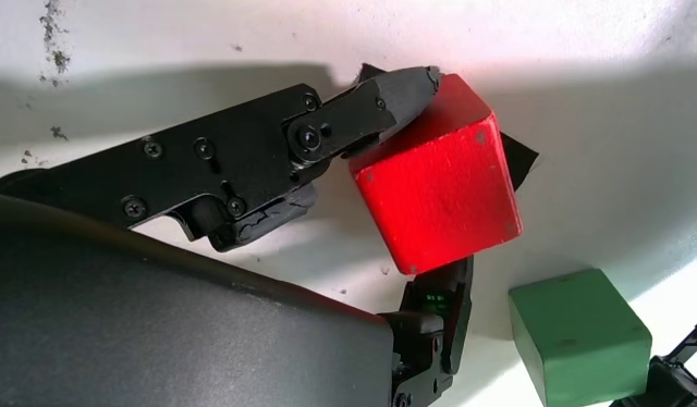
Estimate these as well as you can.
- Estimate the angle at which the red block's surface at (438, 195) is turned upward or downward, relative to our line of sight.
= 30 degrees down
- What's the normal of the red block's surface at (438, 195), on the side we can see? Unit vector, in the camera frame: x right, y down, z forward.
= [0.04, 0.51, -0.86]
